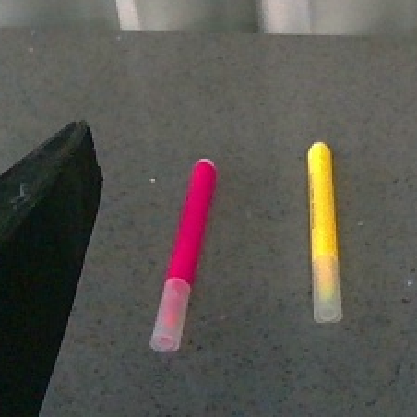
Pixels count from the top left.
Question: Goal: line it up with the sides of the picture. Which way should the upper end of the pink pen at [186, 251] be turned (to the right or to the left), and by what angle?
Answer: turn it left by 13°

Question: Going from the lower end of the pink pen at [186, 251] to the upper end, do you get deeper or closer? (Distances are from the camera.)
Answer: deeper

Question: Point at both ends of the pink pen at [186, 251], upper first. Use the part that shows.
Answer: [208, 159] and [162, 352]

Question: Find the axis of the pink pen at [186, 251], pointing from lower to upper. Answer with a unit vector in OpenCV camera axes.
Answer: x=0.15, y=-0.74, z=0.66

